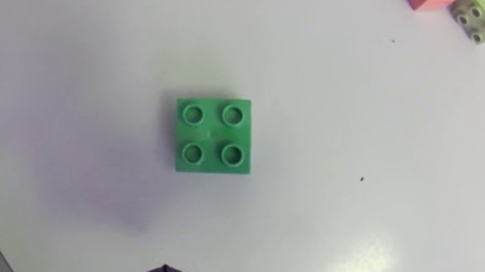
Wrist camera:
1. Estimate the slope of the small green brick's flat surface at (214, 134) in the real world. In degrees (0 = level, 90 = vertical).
1°
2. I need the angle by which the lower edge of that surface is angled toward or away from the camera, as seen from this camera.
5° toward
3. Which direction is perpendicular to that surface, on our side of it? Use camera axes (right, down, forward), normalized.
x=0.07, y=-0.09, z=-0.99
